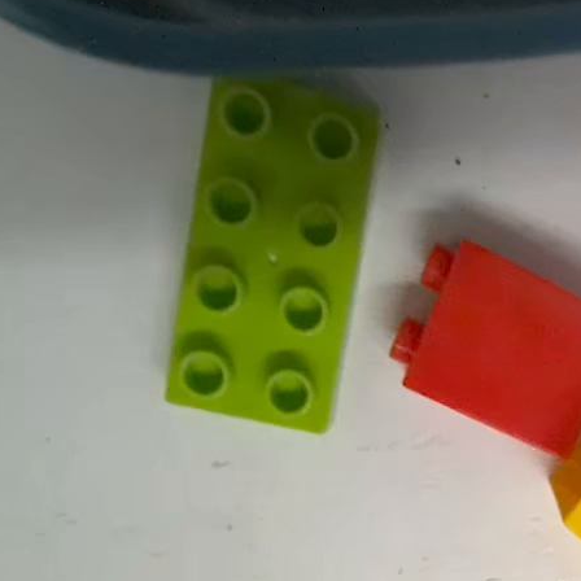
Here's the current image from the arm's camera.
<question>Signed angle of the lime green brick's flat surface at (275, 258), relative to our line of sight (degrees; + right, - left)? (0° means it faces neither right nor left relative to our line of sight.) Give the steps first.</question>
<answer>Normal (right, down, forward): [-0.20, 0.07, -0.98]
Result: -12</answer>
